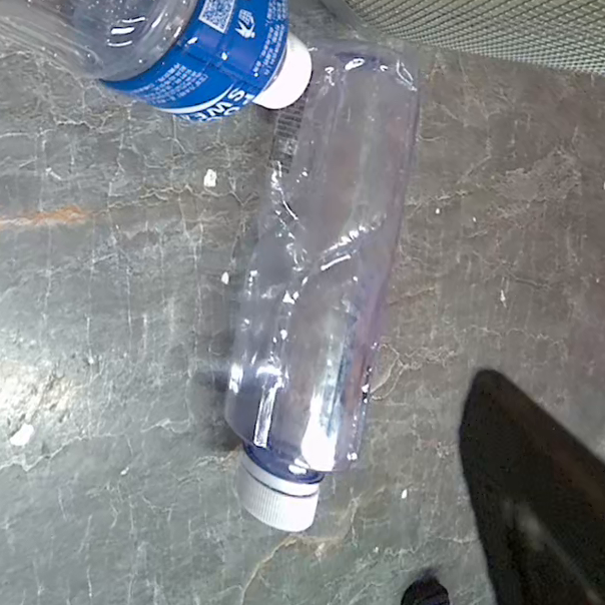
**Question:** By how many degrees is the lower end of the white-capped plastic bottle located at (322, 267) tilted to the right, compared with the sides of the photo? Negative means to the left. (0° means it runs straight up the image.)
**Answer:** -12

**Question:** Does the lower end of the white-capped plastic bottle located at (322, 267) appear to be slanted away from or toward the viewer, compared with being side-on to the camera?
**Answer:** Away.

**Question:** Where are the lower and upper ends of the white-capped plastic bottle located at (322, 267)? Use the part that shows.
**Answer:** (267, 524) and (369, 45)

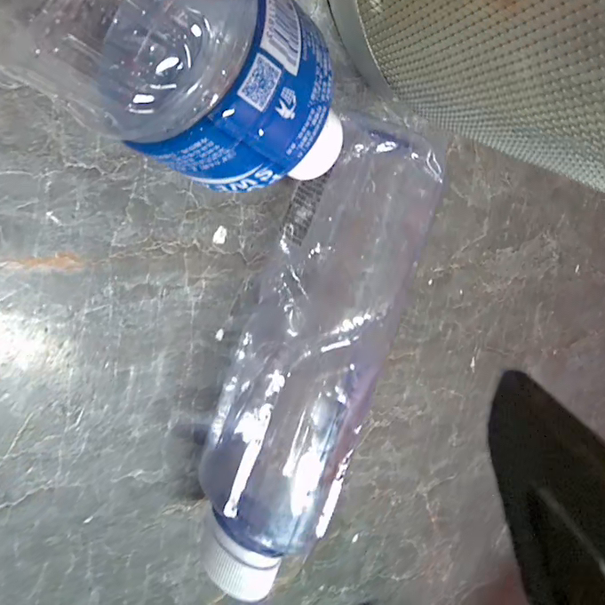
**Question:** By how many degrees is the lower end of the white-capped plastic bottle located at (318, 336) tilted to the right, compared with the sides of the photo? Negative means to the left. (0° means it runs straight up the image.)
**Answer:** -19

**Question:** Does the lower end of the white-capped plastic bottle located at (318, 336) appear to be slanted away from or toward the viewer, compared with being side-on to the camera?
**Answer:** Away.

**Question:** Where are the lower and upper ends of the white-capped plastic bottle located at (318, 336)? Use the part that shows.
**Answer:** (229, 595) and (391, 124)

